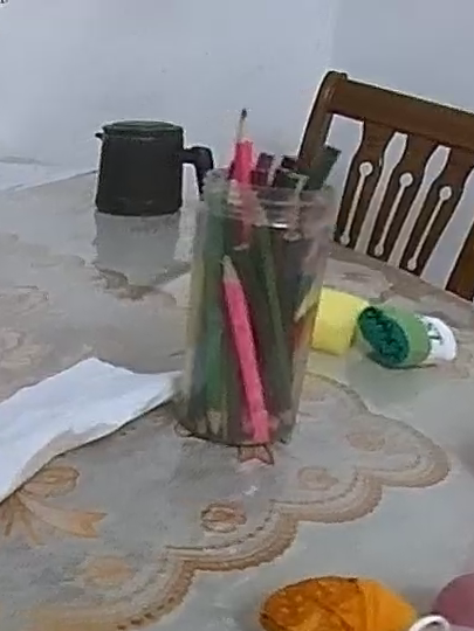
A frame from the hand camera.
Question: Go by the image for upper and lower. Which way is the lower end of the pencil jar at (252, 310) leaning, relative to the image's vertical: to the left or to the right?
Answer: Left

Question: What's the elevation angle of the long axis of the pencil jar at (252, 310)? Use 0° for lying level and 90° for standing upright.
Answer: 87 deg

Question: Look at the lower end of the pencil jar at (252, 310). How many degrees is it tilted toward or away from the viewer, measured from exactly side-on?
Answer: Away by 19 deg

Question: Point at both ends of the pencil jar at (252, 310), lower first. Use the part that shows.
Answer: (230, 444) and (276, 179)

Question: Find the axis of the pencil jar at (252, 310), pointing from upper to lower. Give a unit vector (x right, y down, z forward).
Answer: [-0.14, 0.94, 0.32]

